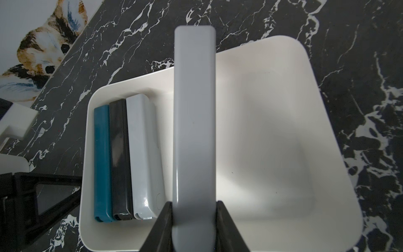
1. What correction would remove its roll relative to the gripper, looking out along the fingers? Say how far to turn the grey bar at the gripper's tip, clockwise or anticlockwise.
Turn it 1° clockwise
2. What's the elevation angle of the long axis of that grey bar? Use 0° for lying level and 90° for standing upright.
7°
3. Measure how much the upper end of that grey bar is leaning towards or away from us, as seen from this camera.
6° away
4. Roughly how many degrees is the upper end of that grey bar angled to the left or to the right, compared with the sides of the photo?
0°
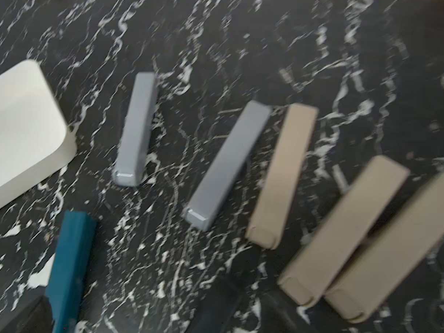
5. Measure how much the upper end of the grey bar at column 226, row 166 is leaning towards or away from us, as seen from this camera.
23° away
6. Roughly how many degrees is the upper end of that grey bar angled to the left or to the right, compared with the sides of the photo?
30° right
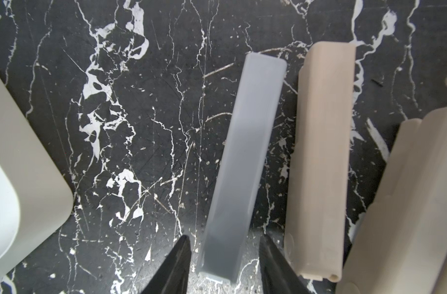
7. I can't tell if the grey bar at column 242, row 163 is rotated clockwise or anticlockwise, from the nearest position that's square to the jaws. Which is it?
Clockwise
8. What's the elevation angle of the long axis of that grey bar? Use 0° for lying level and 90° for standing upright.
0°
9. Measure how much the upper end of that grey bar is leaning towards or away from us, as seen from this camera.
0°
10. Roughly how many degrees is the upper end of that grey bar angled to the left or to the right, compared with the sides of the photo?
14° right
